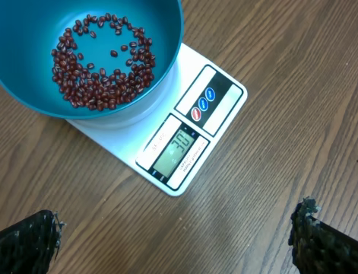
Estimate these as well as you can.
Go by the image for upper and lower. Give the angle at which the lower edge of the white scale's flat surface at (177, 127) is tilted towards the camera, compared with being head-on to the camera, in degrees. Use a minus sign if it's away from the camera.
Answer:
9
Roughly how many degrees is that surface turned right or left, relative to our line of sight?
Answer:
7 degrees right
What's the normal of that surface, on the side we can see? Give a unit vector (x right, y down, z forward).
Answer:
x=0.12, y=-0.12, z=-0.99
